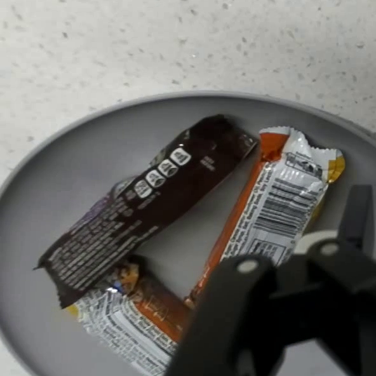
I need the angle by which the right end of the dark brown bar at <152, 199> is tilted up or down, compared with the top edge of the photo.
39 degrees up

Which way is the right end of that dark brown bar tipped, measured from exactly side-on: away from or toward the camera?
Toward the camera

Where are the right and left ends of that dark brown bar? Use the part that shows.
<243, 125> and <41, 290>

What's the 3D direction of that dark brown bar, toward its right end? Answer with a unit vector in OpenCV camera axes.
x=0.66, y=-0.59, z=-0.47

